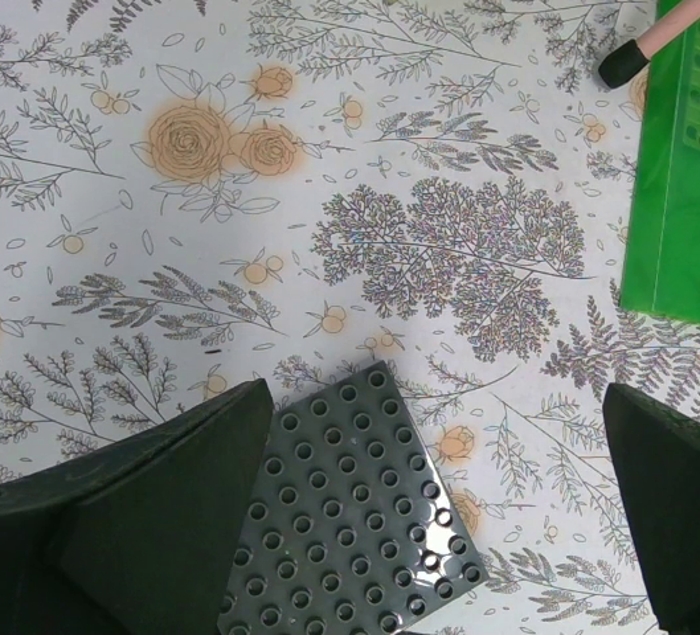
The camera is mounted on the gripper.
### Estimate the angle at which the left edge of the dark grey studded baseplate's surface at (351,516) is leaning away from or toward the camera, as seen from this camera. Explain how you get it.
Normal (right, down, forward): x=0.03, y=-0.10, z=-0.99
Result: Toward the camera by 2°.

